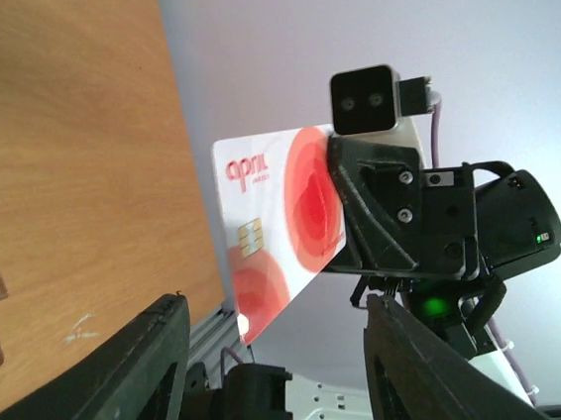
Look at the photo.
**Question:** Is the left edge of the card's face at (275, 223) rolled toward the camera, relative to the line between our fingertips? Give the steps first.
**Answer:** Normal (right, down, forward): [0.88, -0.05, -0.48]
Line between the fingertips: [1.00, 0.01, 0.00]
Result: Yes

